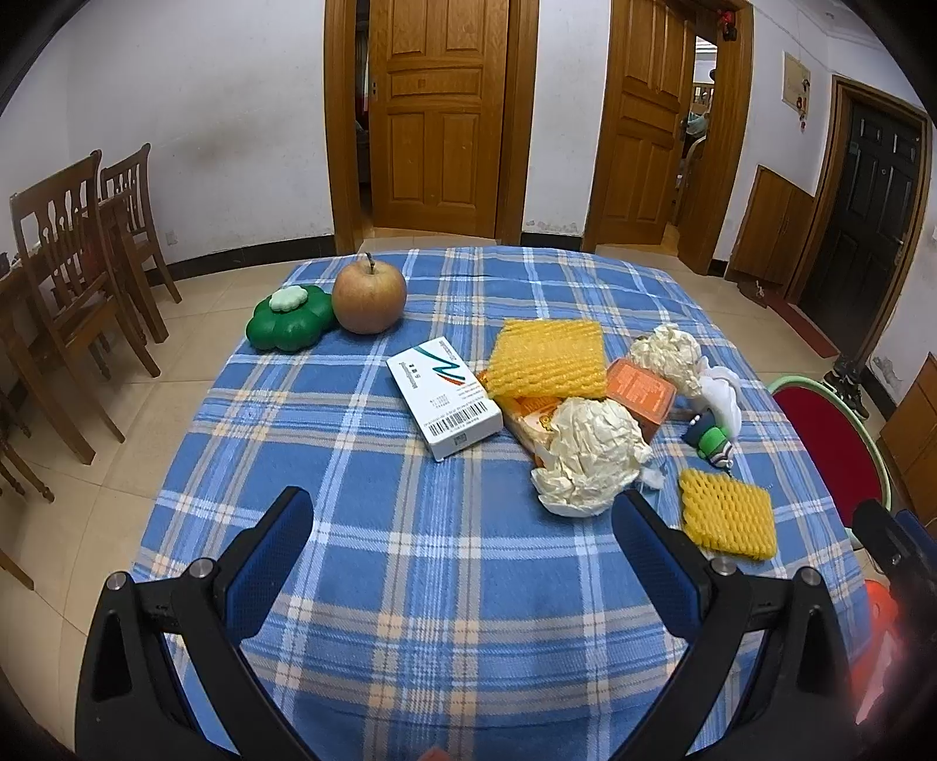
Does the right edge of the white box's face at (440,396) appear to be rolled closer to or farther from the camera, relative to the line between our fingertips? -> Closer.
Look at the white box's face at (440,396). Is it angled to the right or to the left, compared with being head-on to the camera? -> Left.
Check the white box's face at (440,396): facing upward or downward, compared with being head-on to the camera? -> Up.
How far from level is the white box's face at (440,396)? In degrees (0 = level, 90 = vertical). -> 11 degrees.
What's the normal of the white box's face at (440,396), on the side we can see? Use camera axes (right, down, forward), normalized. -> (-0.12, -0.68, -0.72)
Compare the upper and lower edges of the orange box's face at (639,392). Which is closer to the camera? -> Lower.
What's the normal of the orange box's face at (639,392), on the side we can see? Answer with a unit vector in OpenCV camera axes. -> (0.03, -0.72, -0.69)
